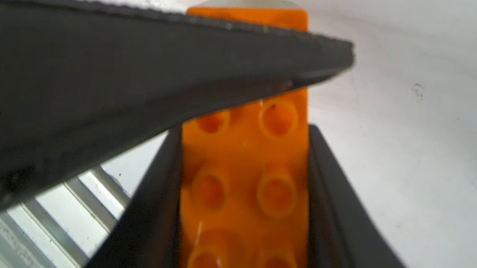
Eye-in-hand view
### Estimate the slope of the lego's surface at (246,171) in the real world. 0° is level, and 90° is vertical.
9°.

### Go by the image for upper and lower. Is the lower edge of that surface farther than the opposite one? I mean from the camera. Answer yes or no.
Yes.

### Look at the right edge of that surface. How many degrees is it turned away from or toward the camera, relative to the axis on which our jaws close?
0°.

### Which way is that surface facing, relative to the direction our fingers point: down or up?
Up.

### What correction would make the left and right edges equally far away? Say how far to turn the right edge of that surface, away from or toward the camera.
0°.

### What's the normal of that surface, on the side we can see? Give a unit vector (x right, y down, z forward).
(-0.02, 0.23, -0.97)

